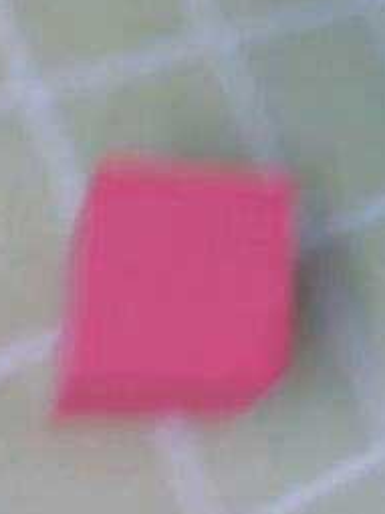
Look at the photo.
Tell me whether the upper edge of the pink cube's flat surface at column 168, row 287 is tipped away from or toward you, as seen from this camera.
away from me

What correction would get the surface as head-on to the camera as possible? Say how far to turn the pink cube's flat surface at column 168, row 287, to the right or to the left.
turn it 6° to the left

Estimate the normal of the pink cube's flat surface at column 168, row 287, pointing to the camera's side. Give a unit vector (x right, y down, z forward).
(0.12, -0.19, -0.97)

